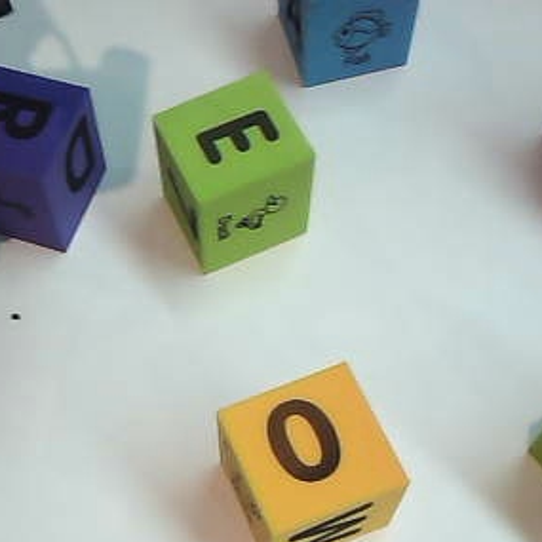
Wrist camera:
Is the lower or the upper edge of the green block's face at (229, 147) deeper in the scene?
the upper edge
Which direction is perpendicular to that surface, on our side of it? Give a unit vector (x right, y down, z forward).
x=0.02, y=-0.55, z=-0.84
